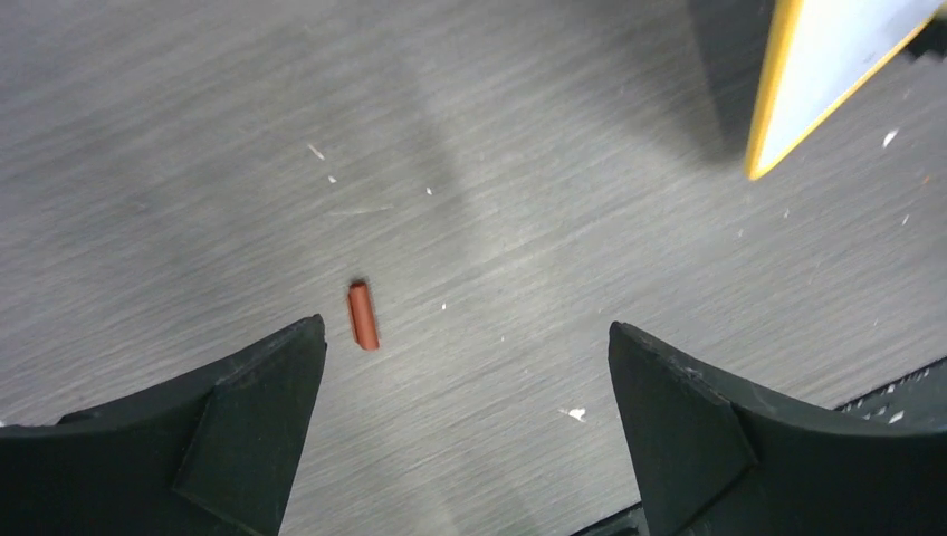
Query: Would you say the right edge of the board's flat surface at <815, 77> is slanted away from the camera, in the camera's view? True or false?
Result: True
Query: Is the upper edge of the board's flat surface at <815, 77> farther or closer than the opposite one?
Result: Closer
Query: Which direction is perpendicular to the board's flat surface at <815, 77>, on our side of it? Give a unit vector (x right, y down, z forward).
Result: (0.59, 0.67, -0.44)
